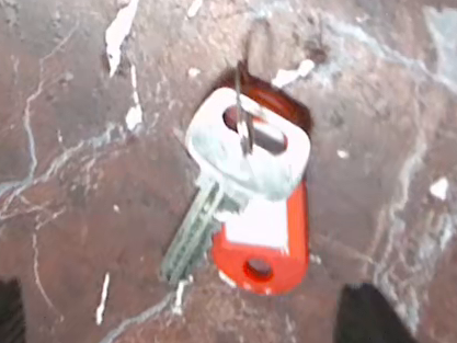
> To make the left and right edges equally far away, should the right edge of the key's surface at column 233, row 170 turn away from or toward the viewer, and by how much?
turn it away from the viewer by 18°
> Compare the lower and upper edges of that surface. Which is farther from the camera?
the lower edge
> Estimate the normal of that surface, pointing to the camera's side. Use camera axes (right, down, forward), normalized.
[-0.26, 0.59, -0.77]
